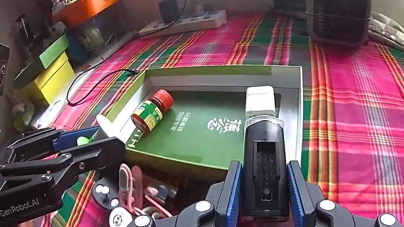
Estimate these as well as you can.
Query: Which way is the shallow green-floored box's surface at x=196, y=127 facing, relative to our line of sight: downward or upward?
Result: Up
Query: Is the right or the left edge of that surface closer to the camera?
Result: Right
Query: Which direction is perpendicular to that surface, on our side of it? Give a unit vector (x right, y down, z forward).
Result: x=-0.28, y=-0.69, z=-0.67
